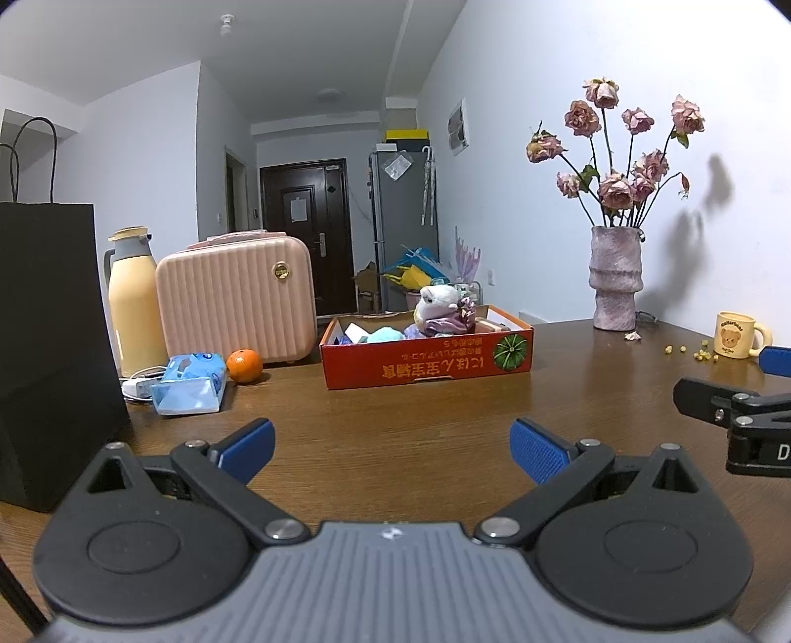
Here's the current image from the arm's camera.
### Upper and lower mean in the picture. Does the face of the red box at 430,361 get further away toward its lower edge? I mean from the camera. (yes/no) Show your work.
Normal (right, down, forward): [0.07, 0.25, -0.97]
Result: Yes.

